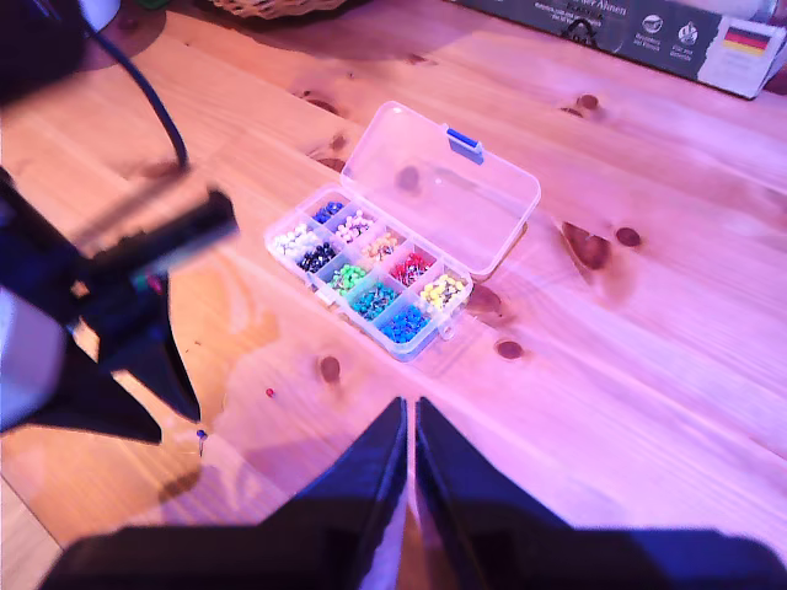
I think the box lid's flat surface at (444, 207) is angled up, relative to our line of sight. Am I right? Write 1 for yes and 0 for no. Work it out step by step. Normal (right, down, forward): (-0.11, -0.55, -0.83)
Result: 1
